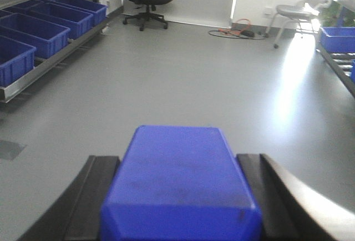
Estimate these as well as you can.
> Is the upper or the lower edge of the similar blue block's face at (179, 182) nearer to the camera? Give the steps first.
Normal (right, down, forward): x=0.01, y=-0.91, z=-0.41
Result: Lower.
